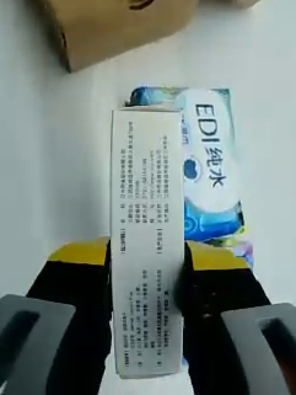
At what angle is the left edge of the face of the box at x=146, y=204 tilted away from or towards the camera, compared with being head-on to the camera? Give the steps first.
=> Normal (right, down, forward): (0.09, -0.01, -1.00)
Result: towards the camera by 5°
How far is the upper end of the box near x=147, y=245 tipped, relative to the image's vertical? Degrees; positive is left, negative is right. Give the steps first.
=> Ends: upper x=145, y=108; lower x=149, y=377
Result: 1
